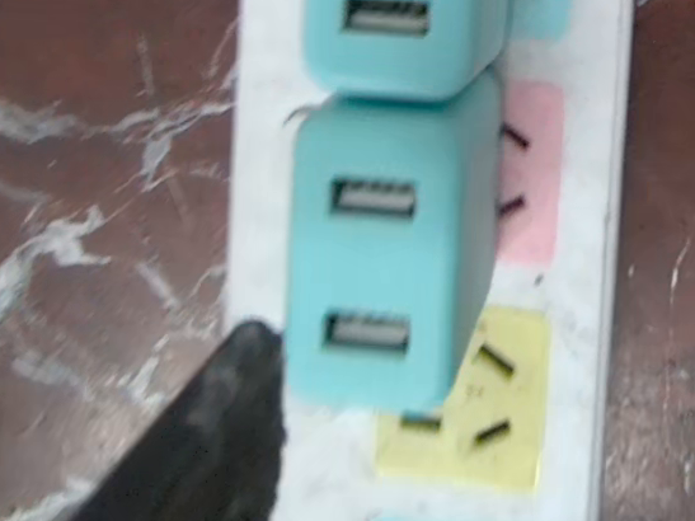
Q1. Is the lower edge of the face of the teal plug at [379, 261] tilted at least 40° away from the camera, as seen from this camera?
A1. No.

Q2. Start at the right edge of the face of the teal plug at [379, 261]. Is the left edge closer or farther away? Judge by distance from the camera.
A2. Farther away.

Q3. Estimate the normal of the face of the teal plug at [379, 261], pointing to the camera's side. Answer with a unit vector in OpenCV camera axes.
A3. [-0.27, 0.38, -0.89]

